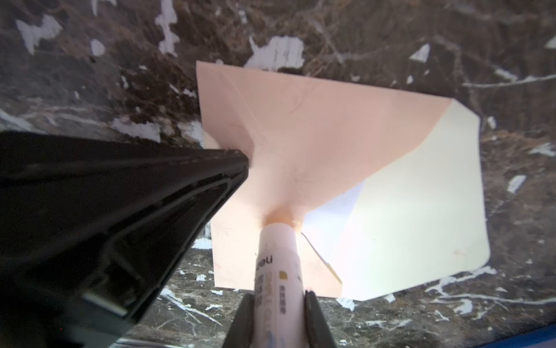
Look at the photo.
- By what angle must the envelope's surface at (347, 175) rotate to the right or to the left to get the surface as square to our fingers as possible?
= Turn it 3 deg right
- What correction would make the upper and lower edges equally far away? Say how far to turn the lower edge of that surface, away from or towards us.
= Turn it 34 deg towards us
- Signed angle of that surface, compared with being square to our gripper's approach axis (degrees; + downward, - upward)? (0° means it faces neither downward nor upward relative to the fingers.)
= 5
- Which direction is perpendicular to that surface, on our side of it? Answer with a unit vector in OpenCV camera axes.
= x=-0.03, y=0.53, z=-0.85
